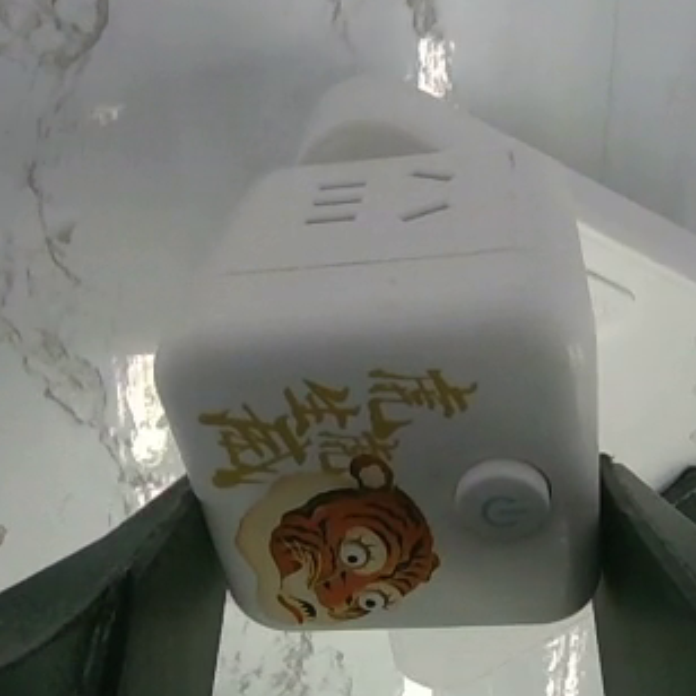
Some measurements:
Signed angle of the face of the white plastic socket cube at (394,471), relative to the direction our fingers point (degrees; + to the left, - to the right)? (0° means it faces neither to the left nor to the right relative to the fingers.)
0
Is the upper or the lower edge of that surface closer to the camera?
upper
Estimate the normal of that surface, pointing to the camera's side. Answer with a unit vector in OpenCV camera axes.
[-0.07, 0.49, -0.87]
